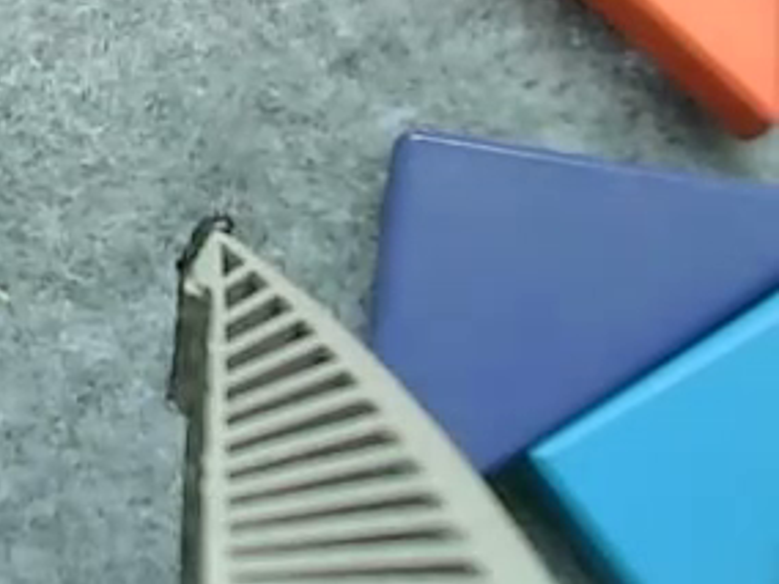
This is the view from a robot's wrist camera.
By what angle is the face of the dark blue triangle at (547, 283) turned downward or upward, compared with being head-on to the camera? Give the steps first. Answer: Normal (right, down, forward): x=0.16, y=-0.10, z=-0.98
Result: Up by 7°.
